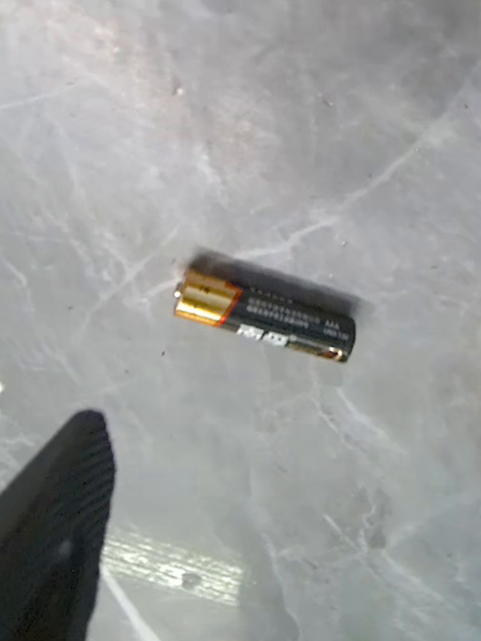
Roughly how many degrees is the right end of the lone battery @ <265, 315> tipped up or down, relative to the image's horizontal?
17 deg down
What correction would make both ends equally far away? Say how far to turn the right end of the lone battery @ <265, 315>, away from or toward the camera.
Turn it 14 deg toward the camera
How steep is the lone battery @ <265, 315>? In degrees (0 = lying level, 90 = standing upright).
0 deg
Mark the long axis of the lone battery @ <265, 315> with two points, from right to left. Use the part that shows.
<353, 343> and <176, 288>
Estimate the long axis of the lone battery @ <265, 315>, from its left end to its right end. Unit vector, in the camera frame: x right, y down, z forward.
(0.94, 0.28, 0.21)
